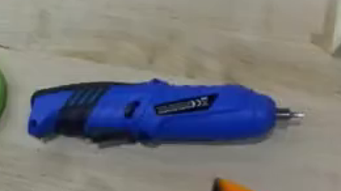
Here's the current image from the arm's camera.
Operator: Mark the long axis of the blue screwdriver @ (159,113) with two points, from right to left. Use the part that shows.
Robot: (303,120) and (28,107)
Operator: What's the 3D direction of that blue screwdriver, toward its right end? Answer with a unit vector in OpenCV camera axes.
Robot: [1.00, 0.05, 0.01]
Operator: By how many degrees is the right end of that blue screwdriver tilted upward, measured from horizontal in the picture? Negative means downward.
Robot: -3
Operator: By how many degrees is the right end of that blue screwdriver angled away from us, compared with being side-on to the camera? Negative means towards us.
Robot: -1
